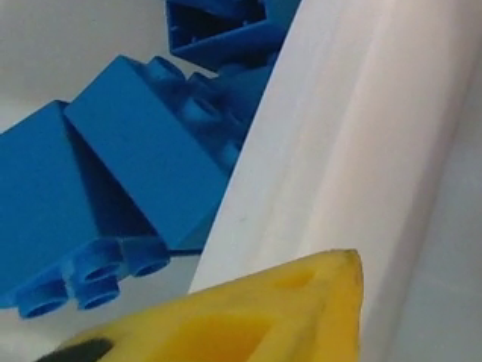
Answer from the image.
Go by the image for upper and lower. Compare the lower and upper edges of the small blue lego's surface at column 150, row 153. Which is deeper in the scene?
upper
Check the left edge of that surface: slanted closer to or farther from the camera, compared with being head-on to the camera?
farther
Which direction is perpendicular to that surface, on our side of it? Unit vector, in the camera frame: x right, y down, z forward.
(-0.51, -0.11, -0.85)
